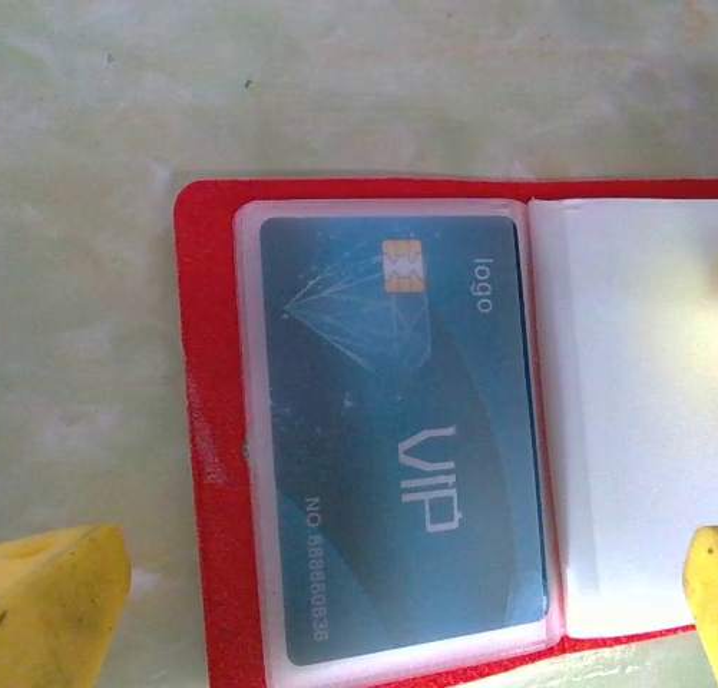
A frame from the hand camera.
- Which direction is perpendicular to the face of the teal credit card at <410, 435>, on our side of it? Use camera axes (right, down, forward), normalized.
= [0.15, -0.08, -0.99]
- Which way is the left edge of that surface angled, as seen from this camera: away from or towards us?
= towards us
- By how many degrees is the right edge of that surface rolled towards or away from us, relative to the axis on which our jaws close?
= away from us by 13°
